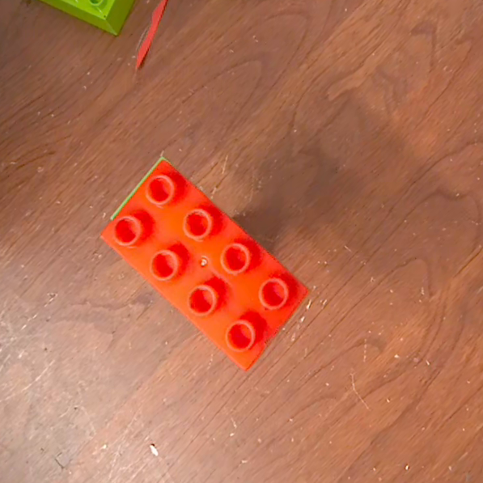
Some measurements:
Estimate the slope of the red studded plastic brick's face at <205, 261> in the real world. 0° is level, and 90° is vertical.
2 degrees
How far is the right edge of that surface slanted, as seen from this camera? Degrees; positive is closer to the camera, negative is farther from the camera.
14
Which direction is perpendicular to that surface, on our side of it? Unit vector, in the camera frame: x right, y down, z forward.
(-0.19, -0.08, -0.98)
